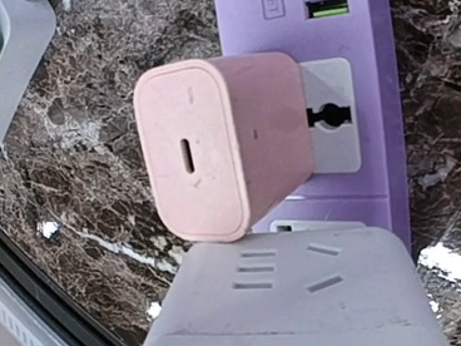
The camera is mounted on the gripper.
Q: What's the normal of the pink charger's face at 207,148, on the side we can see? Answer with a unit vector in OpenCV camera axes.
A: (-0.51, 0.28, -0.81)
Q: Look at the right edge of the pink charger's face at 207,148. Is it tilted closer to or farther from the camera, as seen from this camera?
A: Closer.
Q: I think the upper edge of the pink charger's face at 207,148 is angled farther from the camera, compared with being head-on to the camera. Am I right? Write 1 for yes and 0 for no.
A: 0
